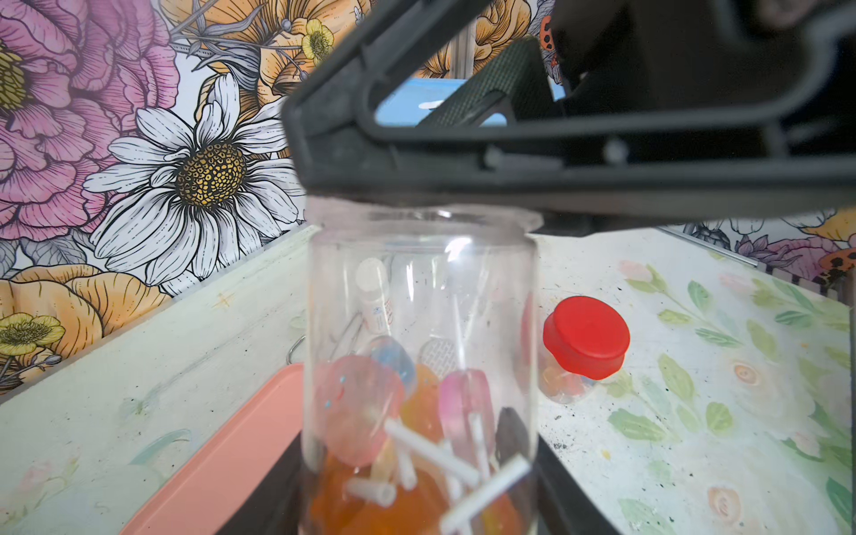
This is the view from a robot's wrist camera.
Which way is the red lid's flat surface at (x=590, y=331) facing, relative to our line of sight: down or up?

up

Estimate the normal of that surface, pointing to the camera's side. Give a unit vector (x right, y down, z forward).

x=-0.04, y=-0.67, z=-0.74

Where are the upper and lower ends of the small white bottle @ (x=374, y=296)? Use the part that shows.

(x=367, y=257) and (x=380, y=335)

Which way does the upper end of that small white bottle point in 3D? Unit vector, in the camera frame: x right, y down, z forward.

x=-0.20, y=-0.97, z=0.10

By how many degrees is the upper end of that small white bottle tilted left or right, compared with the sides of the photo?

left by 10 degrees

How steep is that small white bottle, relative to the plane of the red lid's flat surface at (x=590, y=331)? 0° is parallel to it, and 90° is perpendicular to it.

36 degrees

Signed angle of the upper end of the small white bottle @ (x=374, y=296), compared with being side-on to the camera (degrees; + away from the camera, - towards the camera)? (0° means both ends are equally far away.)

3

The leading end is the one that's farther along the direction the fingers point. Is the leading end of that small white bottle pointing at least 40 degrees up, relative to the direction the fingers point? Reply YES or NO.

YES

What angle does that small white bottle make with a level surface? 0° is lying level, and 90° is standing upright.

38 degrees

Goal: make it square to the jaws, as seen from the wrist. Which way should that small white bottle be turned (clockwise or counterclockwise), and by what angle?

turn it clockwise by 13 degrees

